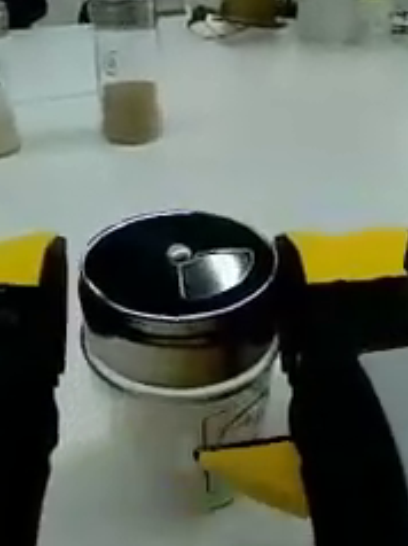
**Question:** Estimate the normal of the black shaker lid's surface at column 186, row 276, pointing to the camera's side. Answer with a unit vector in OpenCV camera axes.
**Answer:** x=-0.01, y=-0.76, z=-0.65

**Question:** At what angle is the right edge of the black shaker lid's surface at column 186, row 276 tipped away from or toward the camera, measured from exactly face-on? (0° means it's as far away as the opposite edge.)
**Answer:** 3 degrees toward the camera

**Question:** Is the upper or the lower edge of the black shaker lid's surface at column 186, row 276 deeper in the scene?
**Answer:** The upper edge

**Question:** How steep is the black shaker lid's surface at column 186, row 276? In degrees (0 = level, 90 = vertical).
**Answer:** 4 degrees

